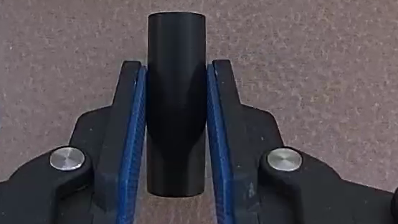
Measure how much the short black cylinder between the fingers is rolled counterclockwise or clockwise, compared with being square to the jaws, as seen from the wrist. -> 0°
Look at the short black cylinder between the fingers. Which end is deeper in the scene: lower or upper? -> the lower end
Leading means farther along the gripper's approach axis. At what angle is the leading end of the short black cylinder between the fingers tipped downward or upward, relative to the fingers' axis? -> 67° upward
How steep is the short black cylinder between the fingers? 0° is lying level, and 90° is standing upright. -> 12°
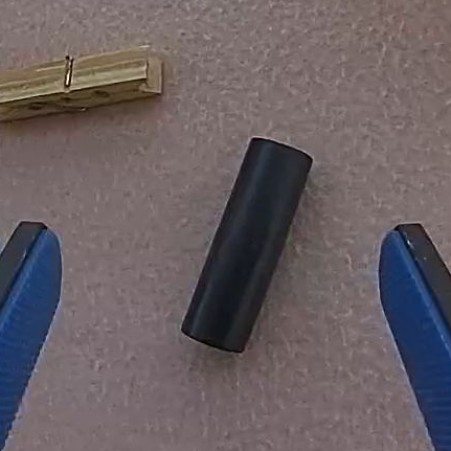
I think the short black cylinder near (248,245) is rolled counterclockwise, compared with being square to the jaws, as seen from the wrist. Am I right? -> no
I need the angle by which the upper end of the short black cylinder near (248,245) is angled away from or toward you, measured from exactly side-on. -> 0°
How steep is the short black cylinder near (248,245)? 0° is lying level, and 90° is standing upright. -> 2°
